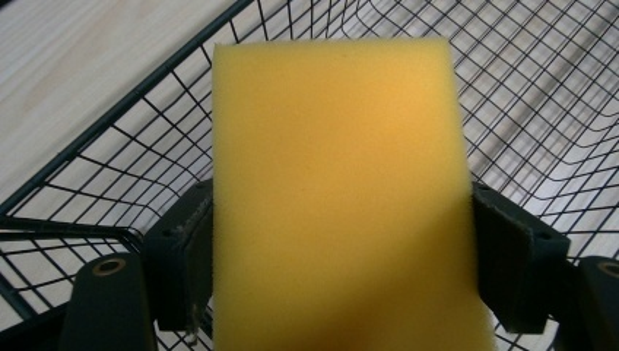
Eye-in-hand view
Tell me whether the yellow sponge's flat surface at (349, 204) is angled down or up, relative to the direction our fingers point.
Up
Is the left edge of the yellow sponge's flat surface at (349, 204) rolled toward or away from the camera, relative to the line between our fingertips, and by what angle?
3° toward the camera
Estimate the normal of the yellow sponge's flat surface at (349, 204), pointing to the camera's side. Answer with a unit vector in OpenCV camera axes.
x=0.05, y=-0.12, z=-0.99
